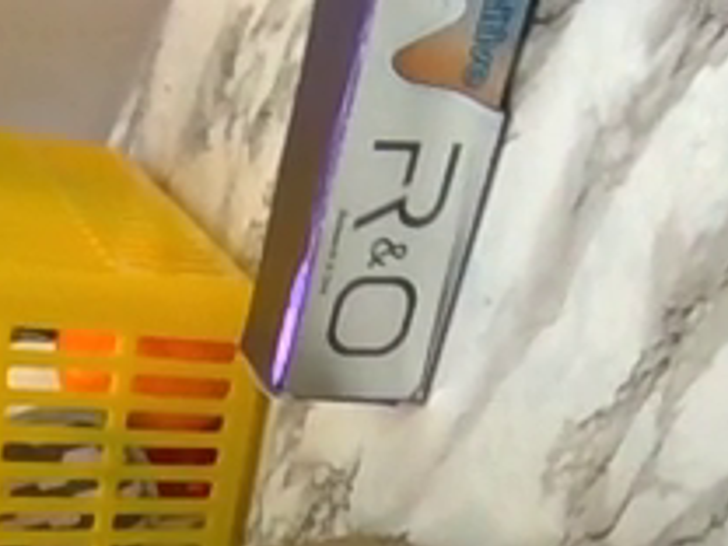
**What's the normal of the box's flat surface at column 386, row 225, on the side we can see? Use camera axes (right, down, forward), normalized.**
[0.37, 0.36, -0.86]

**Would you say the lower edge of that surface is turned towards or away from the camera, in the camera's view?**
Away from the camera

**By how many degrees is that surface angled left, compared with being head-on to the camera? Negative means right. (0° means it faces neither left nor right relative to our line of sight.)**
-24

